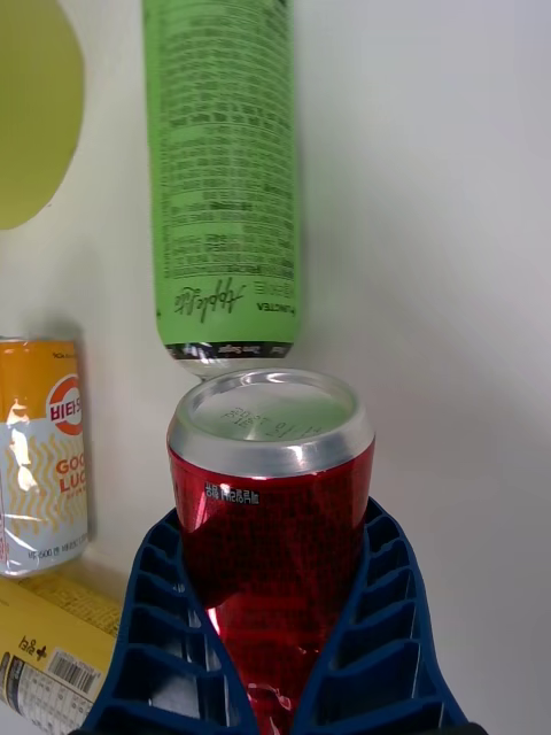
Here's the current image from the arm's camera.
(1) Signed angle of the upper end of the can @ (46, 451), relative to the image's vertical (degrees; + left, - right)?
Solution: 3
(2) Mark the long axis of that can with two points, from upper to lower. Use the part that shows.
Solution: (40, 339) and (53, 569)
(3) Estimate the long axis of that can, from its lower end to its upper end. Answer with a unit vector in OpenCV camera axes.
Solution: (-0.04, -1.00, -0.02)
